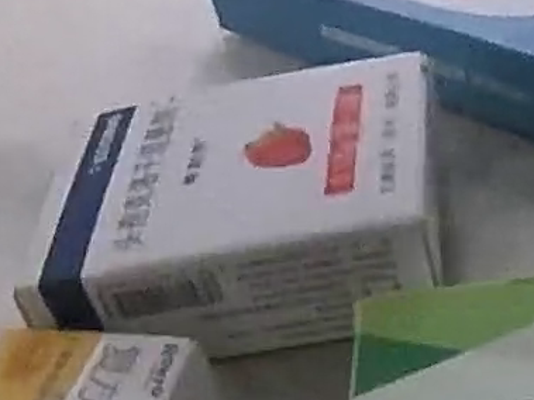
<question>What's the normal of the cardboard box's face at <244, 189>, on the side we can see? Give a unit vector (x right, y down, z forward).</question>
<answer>x=-0.27, y=-0.75, z=-0.60</answer>
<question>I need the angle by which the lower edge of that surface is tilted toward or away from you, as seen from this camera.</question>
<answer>52 degrees toward</answer>
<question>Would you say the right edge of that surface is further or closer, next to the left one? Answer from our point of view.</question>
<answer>closer</answer>
